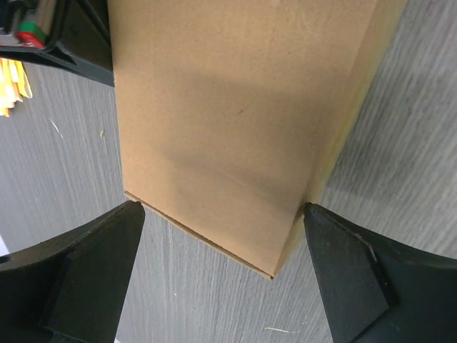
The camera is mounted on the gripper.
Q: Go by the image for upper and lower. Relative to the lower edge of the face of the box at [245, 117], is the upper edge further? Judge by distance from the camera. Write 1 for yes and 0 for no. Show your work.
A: Normal (right, down, forward): (-0.49, 0.43, -0.76)
Result: 0
